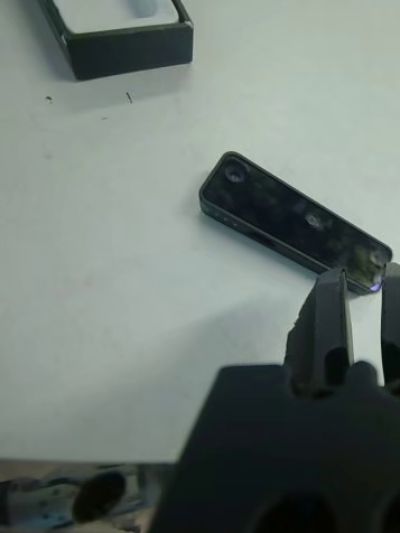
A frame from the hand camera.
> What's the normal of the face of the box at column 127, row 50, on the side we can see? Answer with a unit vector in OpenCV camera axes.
x=0.45, y=0.85, z=-0.26
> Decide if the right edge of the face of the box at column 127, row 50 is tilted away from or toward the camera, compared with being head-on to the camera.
away
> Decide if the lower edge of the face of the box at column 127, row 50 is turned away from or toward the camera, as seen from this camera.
away
